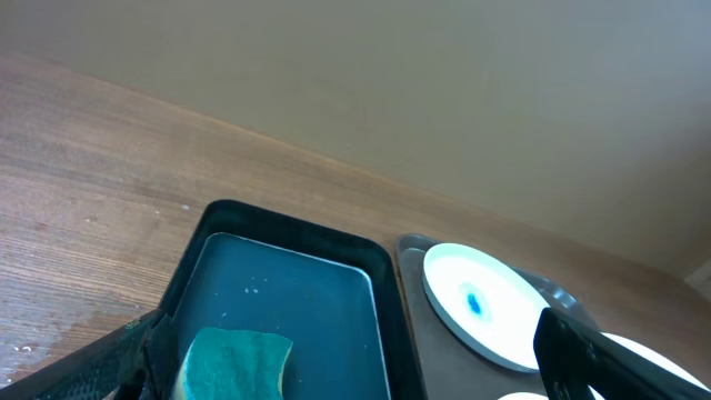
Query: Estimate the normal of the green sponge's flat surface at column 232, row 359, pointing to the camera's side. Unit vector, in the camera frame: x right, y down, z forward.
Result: (0.39, -0.76, -0.53)
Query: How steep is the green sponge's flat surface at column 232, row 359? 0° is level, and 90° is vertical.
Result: 5°
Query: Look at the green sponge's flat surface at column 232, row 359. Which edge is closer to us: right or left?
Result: the left edge
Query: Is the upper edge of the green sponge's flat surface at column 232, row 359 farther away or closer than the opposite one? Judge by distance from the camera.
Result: farther away
